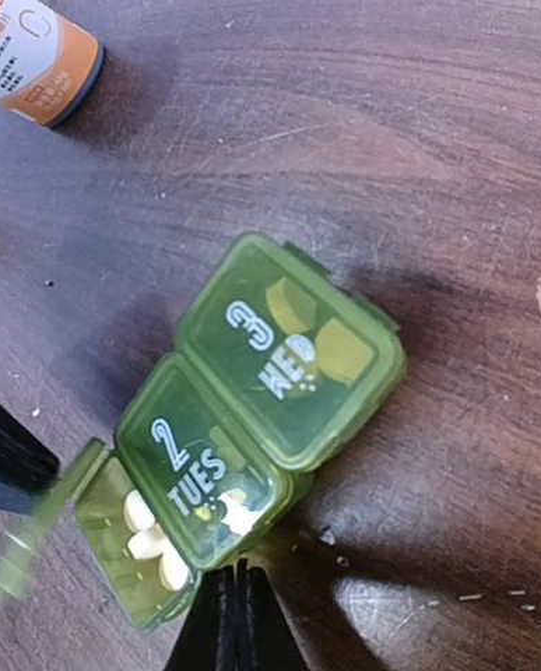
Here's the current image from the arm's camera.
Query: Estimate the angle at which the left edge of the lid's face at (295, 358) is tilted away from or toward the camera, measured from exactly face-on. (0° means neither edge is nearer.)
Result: Away by 26 degrees.
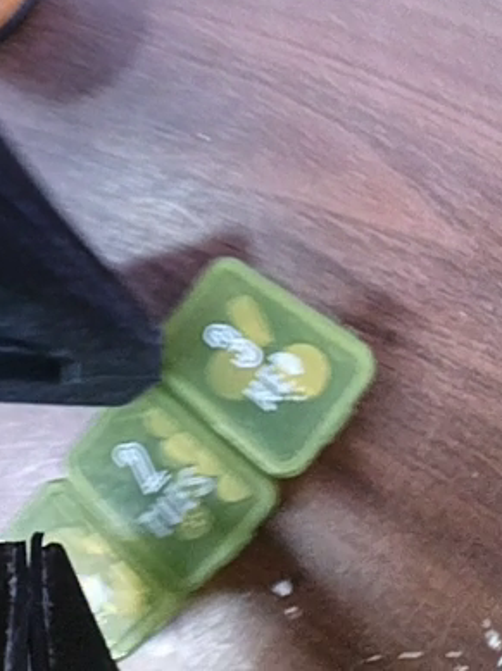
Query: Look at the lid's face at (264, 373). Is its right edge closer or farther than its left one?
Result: Closer.
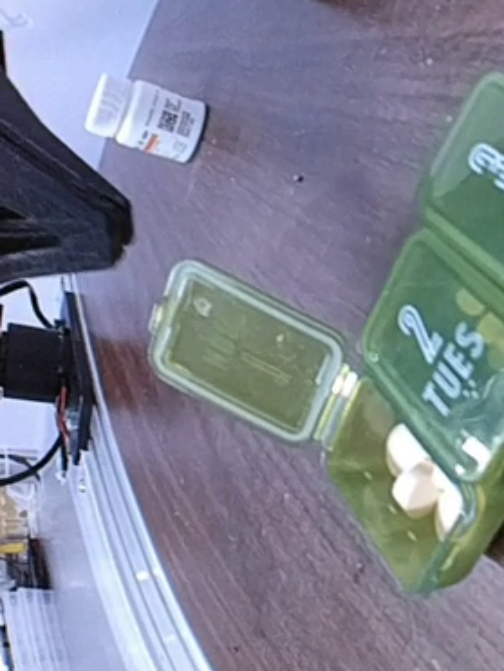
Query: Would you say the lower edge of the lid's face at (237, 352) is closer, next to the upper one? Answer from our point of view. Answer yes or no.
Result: No.
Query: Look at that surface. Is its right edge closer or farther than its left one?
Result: Closer.
